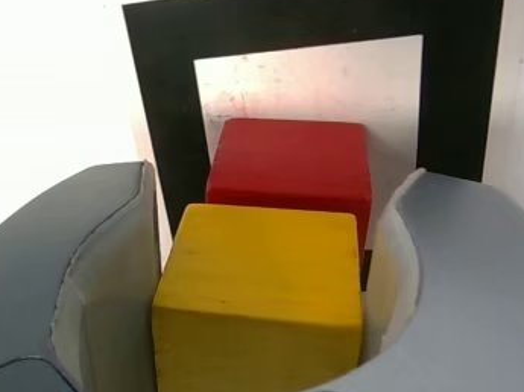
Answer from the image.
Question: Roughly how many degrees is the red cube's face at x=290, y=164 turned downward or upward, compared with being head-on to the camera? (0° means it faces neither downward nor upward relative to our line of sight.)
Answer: Upward by 59°

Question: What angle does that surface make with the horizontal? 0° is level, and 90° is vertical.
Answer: 88°

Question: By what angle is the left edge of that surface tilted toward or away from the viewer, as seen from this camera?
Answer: Toward the viewer by 4°

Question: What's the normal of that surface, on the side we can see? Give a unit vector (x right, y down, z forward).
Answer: (0.02, -0.82, -0.57)

